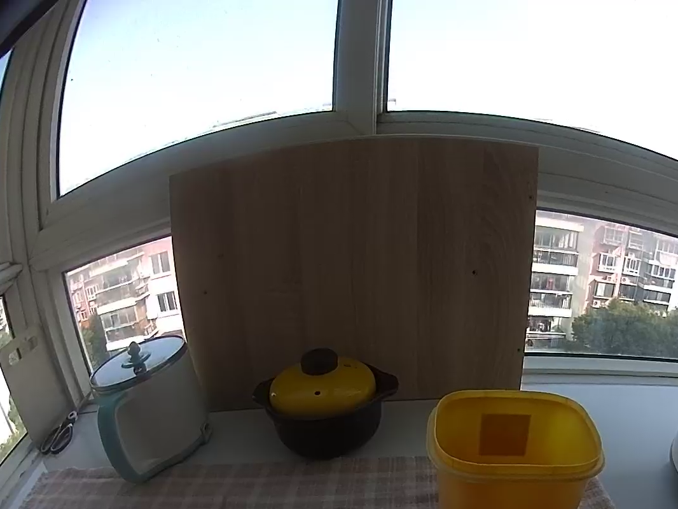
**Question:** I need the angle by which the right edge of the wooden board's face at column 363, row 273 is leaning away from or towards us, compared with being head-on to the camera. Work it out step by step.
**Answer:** Normal (right, down, forward): [-0.13, 0.09, -0.99]
Result: 4° towards.

